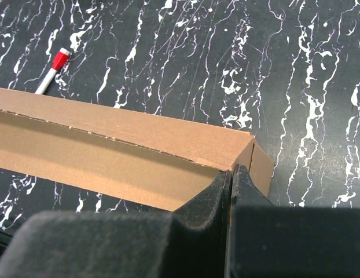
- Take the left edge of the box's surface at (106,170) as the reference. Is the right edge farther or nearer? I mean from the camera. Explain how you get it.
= Normal (right, down, forward): [-0.40, -0.17, -0.90]
Result: Nearer
